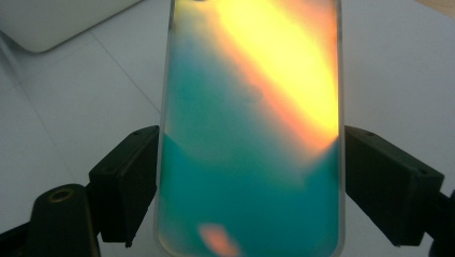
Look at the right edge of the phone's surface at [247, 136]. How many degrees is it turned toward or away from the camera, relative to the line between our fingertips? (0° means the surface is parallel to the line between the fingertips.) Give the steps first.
Normal (right, down, forward): [-0.02, -0.07, -1.00]
Line between the fingertips: [1.00, 0.01, 0.01]
Result: toward the camera by 2°
